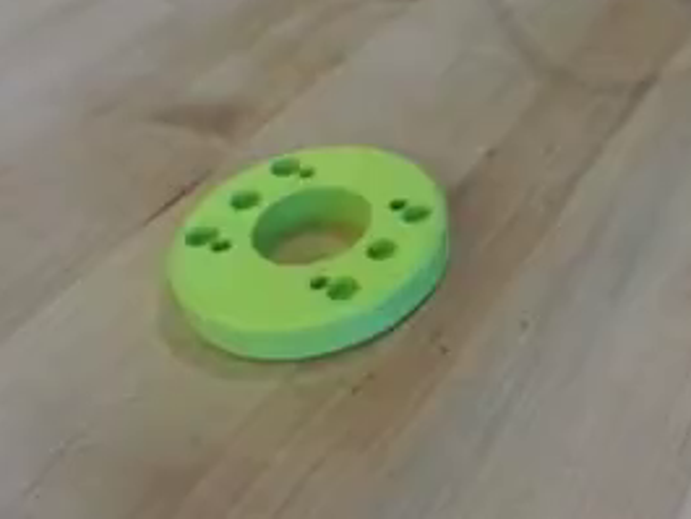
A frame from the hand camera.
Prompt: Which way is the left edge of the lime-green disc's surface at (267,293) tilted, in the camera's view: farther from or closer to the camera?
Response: Farther from the camera.

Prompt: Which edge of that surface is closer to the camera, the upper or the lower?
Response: The lower edge.

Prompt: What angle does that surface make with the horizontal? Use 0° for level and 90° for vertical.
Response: 1°.

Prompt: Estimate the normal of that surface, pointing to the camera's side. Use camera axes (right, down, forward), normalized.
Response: (-0.19, -0.67, -0.72)

